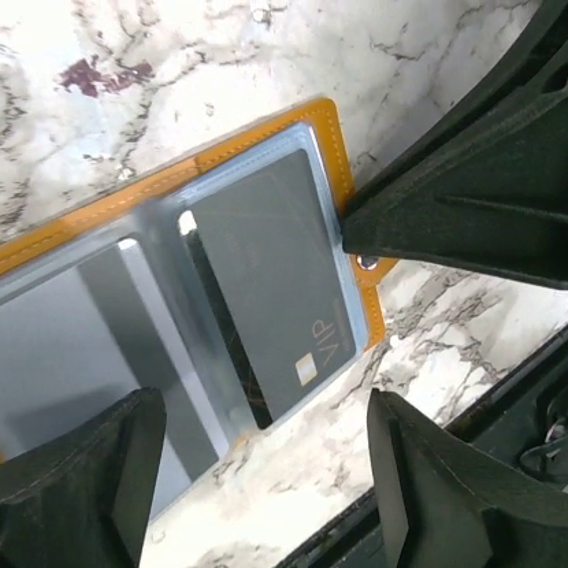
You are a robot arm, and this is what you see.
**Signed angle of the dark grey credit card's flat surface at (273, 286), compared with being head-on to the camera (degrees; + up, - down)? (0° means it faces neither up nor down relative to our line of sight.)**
-10

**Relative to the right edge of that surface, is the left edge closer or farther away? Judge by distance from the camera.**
Closer.

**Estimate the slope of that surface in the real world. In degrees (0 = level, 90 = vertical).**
5°.

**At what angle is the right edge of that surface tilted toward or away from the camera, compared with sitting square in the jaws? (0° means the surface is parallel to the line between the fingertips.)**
Away by 39°.

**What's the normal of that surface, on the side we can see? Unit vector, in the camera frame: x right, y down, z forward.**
x=0.63, y=0.14, z=-0.77

